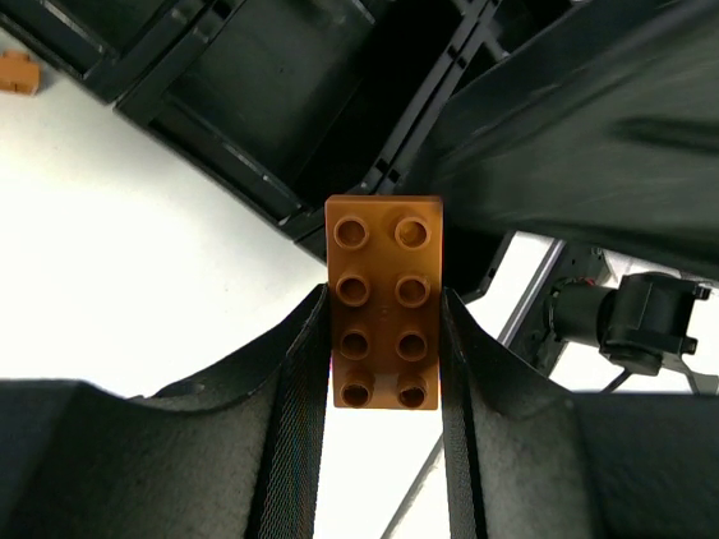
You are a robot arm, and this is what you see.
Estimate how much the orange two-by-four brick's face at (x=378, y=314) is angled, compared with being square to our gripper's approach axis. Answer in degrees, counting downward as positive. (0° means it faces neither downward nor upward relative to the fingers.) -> -39
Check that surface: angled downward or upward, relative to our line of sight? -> Down
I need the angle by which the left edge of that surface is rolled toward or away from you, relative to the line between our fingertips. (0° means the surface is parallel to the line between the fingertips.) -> Away by 1°
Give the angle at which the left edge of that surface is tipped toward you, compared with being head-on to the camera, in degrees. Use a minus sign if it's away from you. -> -5
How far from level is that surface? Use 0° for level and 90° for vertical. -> 42°
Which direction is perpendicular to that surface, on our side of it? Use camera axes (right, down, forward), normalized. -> [-0.12, 0.27, -0.95]
